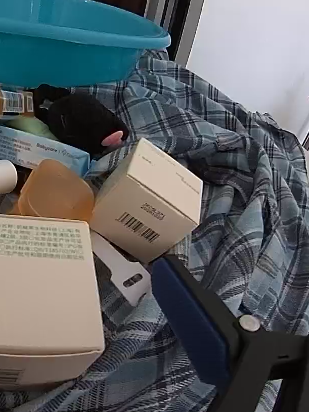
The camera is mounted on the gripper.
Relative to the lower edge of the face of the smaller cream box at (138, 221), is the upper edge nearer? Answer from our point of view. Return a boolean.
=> true
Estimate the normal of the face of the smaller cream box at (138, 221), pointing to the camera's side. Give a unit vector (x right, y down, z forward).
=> x=-0.14, y=0.61, z=-0.78
